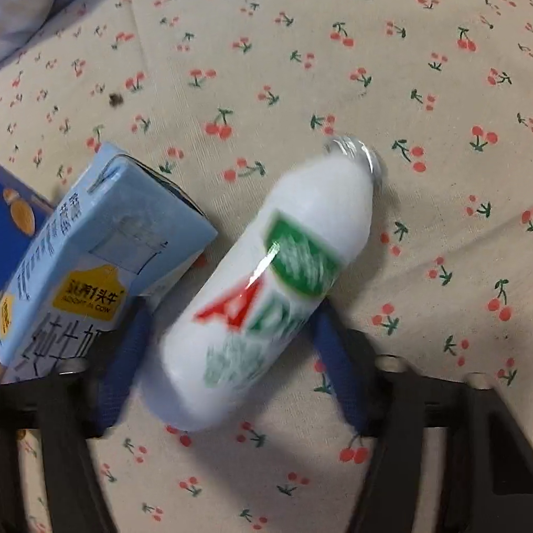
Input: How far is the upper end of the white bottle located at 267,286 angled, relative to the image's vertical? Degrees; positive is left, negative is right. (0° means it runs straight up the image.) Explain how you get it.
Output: Ends: upper 364,145; lower 160,419
Result: -37
